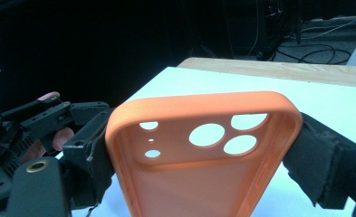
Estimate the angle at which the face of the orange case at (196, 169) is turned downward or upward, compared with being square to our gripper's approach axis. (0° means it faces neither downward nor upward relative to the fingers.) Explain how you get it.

Normal (right, down, forward): (0.07, 0.55, -0.83)
Fingers: (0.00, -0.31, 0.95)
Result: down by 15°

